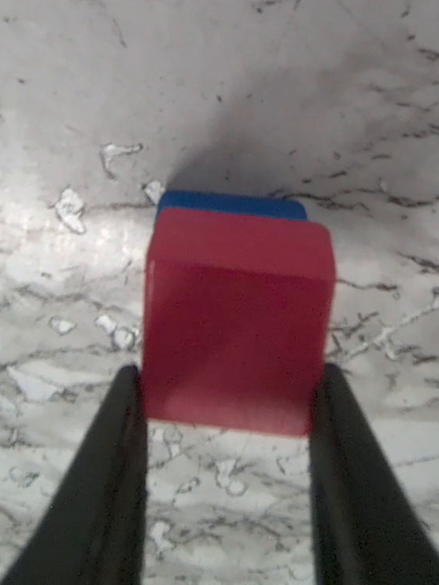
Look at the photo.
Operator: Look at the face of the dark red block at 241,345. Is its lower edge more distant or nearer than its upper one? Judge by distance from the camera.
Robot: more distant
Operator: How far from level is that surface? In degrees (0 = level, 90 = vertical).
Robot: 4 deg
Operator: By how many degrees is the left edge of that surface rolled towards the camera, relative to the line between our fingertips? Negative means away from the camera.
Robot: -1
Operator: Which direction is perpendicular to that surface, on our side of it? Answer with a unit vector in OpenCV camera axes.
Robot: [-0.04, 0.57, -0.82]
